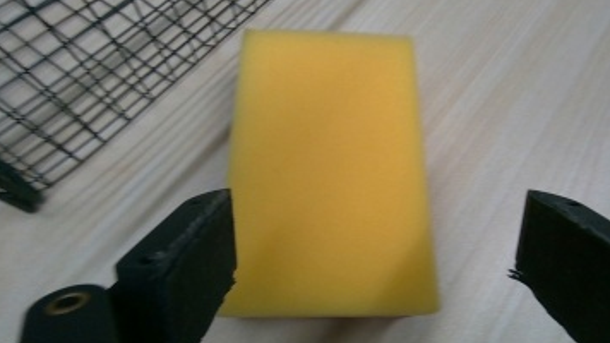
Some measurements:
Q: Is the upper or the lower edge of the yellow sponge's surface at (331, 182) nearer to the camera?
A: lower
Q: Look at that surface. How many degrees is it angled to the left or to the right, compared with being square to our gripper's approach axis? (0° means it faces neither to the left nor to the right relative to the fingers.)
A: right by 4 degrees
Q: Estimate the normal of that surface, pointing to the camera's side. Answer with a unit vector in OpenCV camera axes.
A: [-0.04, -0.35, -0.94]
